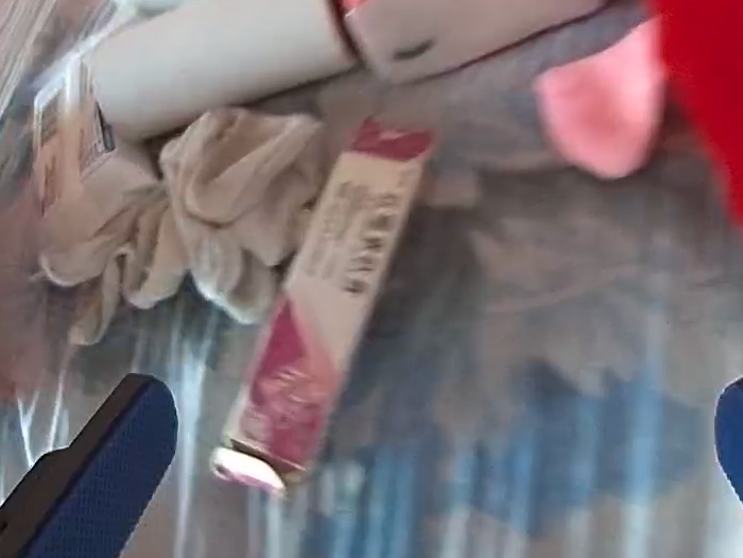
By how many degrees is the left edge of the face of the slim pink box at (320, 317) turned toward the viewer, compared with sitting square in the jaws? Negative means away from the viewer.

-13

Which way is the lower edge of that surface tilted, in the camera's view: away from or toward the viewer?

toward

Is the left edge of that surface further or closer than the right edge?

further

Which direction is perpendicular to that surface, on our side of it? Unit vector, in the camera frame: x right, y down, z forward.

x=-0.33, y=-0.32, z=-0.89

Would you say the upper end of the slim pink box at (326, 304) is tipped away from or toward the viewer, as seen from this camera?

away

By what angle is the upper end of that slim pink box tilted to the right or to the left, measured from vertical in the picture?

right by 21°

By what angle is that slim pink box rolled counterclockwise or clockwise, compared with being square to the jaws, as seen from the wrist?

CW by 22°

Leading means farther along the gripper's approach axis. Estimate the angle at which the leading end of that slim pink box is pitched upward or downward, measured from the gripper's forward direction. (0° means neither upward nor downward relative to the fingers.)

up by 52°

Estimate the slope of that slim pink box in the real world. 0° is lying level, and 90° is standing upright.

0°

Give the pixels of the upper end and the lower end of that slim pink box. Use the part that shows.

(399, 120) and (257, 489)

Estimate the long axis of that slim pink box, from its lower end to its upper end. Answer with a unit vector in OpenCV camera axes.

x=0.34, y=-0.92, z=0.21

